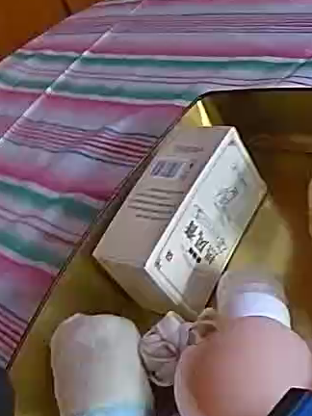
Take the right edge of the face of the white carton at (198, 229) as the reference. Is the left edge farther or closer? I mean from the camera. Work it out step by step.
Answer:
Normal (right, down, forward): (0.65, 0.05, -0.76)
Result: closer
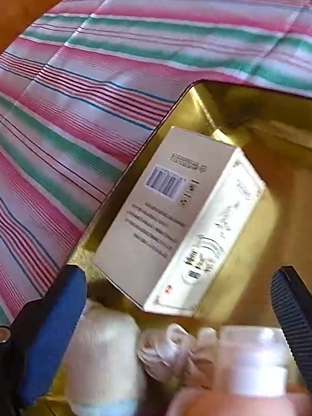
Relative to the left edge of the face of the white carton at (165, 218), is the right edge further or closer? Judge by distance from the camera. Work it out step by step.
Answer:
Normal (right, down, forward): (-0.54, -0.34, -0.77)
Result: closer
